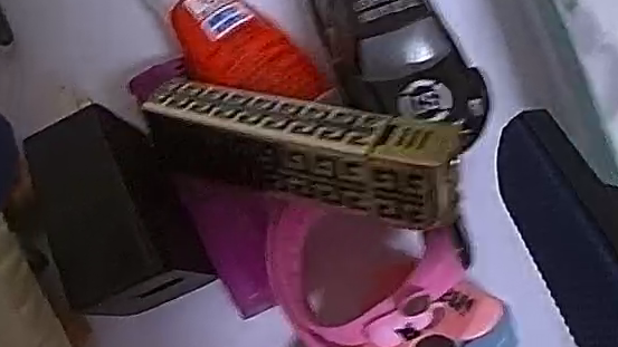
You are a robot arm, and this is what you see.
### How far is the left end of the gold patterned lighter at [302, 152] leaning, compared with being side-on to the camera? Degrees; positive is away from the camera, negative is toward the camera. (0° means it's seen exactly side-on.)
29

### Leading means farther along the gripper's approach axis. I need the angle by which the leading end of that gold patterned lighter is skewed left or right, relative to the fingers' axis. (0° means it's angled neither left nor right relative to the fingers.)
left by 57 degrees

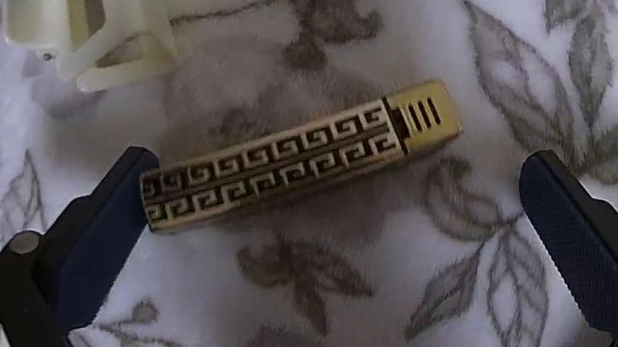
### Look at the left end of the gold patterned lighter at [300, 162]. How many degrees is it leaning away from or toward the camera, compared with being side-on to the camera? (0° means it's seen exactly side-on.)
away from the camera by 3 degrees

